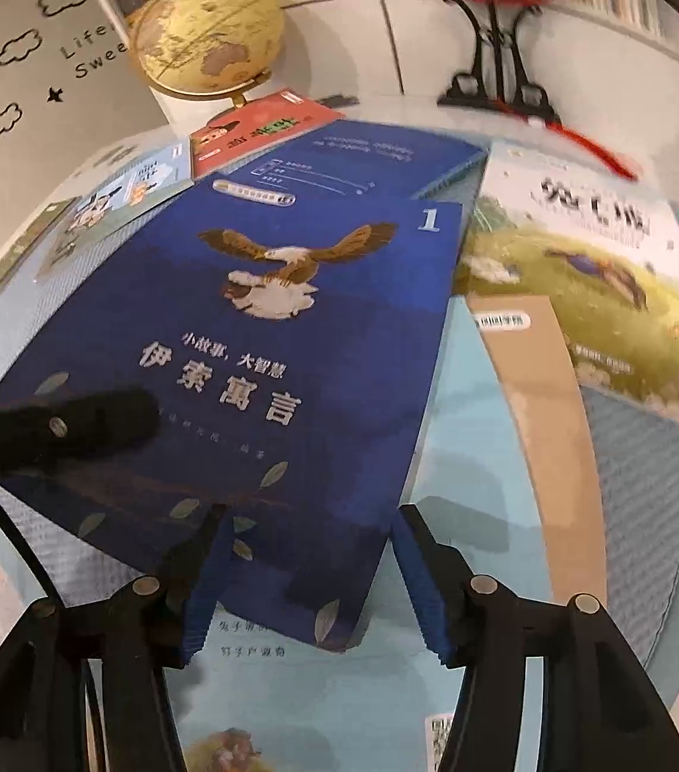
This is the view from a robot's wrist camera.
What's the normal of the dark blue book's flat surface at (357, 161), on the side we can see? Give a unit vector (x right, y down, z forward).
x=-0.17, y=-0.50, z=-0.85
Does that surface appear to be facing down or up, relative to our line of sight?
Up.
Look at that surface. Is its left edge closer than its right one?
No.
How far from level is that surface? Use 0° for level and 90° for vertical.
1°.
